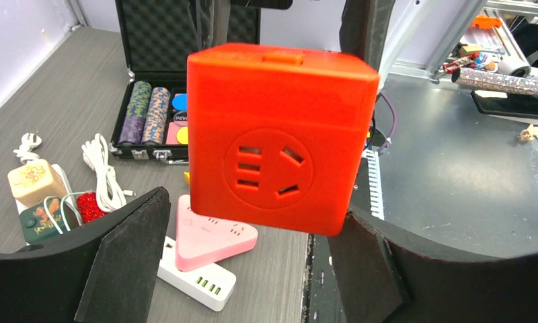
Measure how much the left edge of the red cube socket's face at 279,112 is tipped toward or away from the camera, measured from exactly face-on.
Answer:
5 degrees away from the camera
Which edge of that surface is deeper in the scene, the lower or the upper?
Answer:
the lower edge
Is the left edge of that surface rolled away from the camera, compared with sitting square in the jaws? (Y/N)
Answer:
Y
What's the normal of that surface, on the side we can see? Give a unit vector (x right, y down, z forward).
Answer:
x=-0.12, y=0.44, z=-0.89
